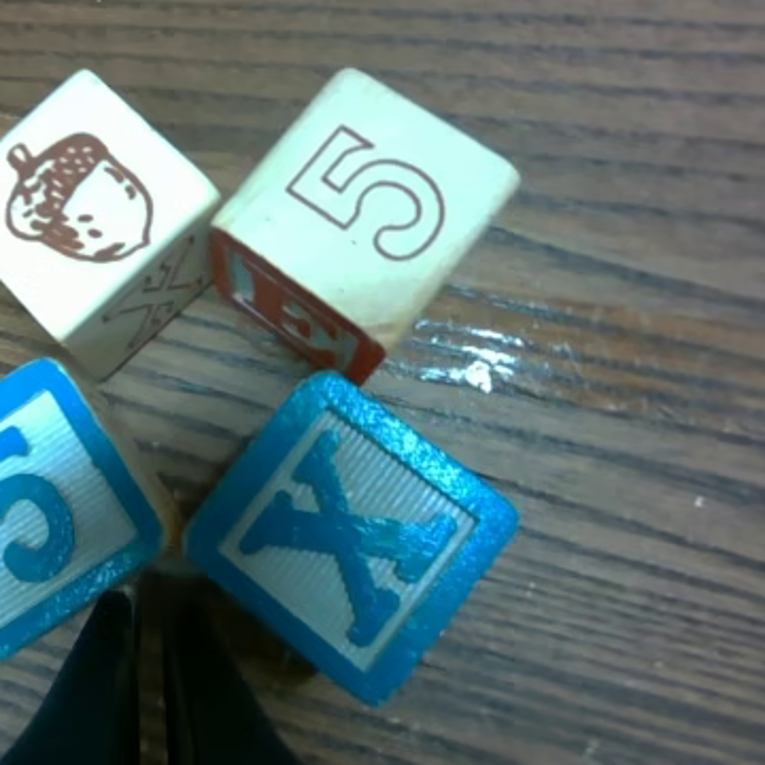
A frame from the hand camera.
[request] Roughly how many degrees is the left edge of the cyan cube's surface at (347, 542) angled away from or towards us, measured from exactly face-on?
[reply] 8° towards
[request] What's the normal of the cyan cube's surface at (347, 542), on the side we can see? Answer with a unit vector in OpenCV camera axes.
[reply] [0.18, -0.19, -0.96]
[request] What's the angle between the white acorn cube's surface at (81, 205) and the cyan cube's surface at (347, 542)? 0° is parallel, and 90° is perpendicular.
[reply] 0°
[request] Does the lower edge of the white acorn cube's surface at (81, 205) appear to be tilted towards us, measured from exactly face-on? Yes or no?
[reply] Yes
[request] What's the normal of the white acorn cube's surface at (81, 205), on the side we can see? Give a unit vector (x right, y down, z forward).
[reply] [0.19, -0.19, -0.96]
